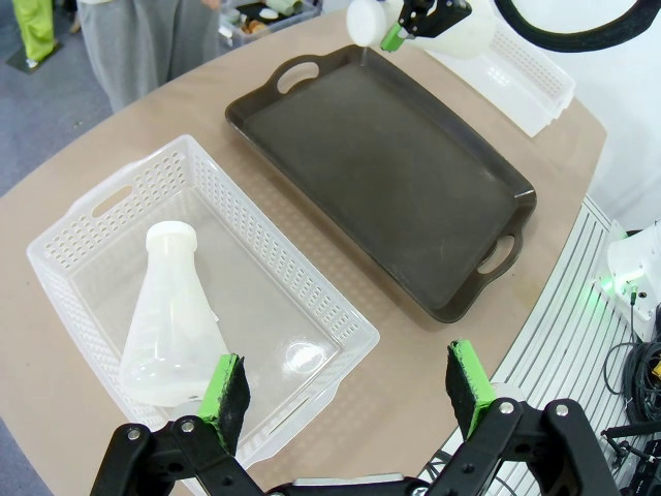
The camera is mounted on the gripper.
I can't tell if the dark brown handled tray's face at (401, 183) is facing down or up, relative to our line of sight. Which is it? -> Up.
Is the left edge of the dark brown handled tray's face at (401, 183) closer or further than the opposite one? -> Closer.
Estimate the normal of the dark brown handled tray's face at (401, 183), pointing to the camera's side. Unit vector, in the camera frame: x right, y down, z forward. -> x=0.20, y=-0.39, z=-0.90
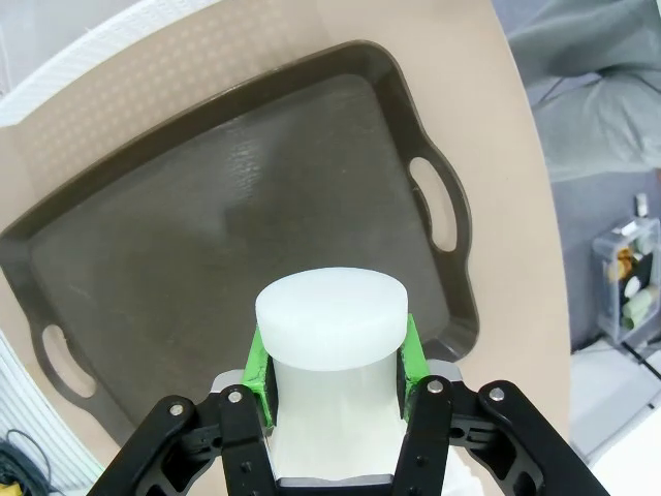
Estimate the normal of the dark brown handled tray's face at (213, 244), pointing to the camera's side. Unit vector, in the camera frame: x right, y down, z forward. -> x=0.11, y=0.26, z=-0.96
